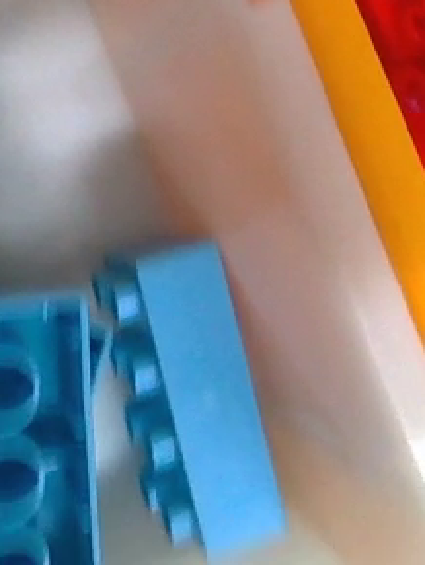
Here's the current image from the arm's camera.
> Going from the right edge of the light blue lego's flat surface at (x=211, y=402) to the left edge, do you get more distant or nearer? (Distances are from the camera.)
Nearer
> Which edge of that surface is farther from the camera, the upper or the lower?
The lower edge
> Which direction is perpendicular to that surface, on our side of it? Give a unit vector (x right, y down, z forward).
x=0.33, y=0.10, z=-0.94
